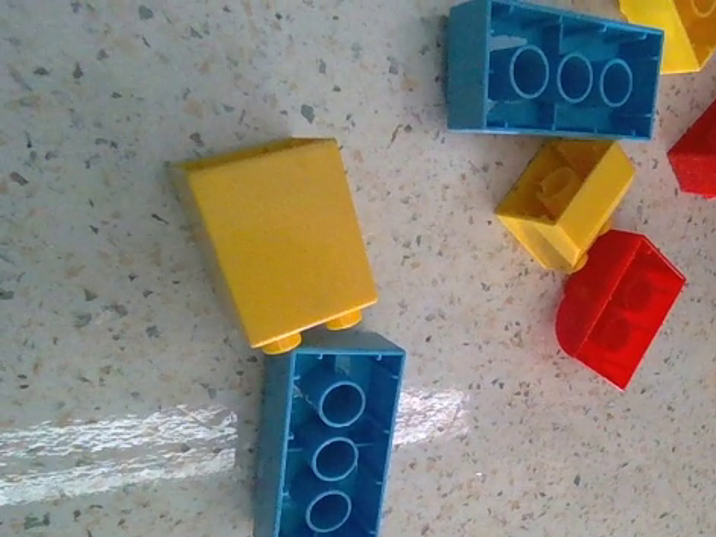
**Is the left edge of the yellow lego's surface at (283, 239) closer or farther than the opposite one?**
Closer.

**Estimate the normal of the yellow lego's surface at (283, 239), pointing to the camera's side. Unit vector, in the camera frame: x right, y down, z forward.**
(0.36, 0.16, -0.92)

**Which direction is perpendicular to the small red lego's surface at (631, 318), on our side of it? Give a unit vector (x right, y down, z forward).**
(0.24, 0.08, -0.97)

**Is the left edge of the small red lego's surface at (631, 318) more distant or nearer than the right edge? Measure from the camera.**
Nearer.

